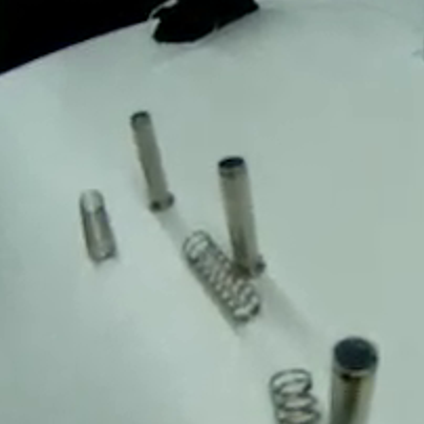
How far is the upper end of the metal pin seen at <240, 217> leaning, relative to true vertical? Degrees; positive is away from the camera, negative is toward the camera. 0
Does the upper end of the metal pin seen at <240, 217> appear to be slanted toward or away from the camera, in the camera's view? Toward the camera
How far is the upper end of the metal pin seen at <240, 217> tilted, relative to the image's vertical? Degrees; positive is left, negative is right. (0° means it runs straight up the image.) 9
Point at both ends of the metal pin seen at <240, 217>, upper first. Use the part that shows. <231, 157> and <249, 276>
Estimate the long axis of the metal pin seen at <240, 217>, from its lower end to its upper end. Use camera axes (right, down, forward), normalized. [-0.16, -0.80, -0.58]
